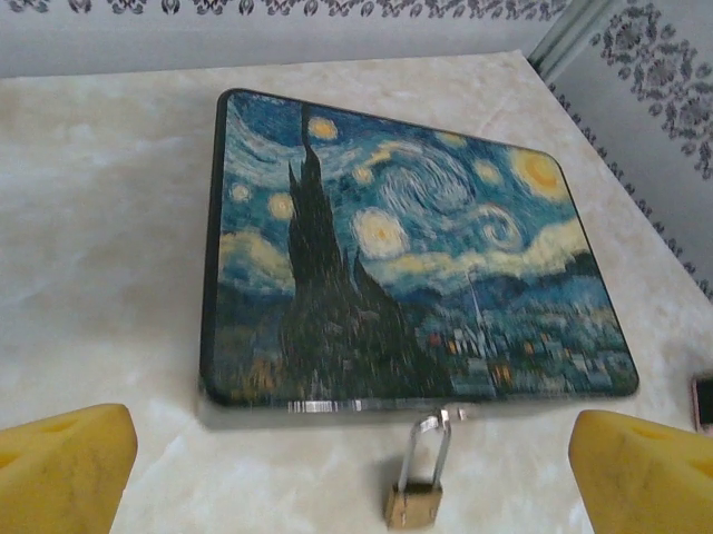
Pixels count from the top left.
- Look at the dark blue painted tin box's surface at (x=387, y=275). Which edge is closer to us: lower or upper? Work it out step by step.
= Normal (right, down, forward): (0.34, -0.44, -0.83)
Result: Lower
